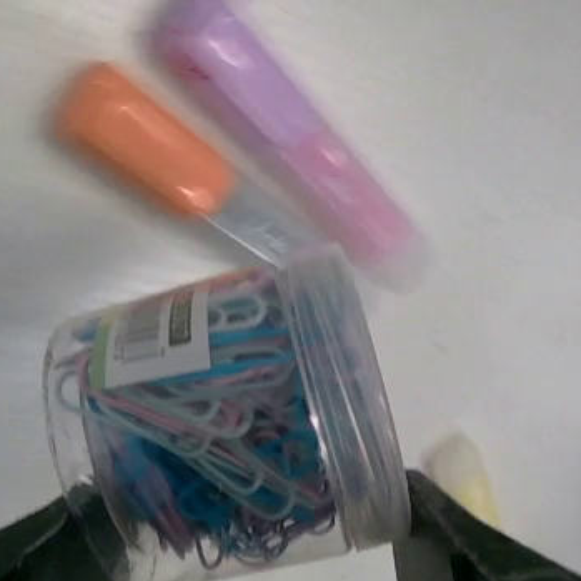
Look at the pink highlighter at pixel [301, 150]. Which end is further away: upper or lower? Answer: Lower.
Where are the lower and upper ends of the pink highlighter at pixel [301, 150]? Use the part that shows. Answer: [419, 278] and [167, 5]
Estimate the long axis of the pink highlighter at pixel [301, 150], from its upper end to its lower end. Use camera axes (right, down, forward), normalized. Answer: [0.62, 0.51, 0.60]
